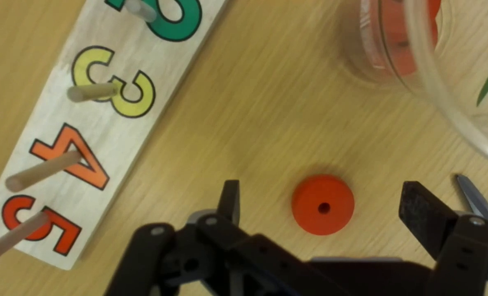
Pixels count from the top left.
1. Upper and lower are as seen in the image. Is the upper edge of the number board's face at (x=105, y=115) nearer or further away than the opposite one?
Nearer.
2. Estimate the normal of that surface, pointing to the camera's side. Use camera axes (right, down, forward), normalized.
x=0.00, y=0.25, z=-0.97
